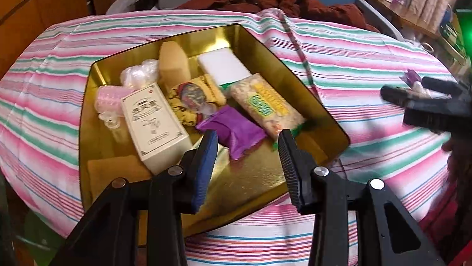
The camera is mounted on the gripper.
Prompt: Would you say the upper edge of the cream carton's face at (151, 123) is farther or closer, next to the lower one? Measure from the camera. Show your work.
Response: Normal (right, down, forward): x=0.00, y=-0.56, z=-0.83
Result: farther

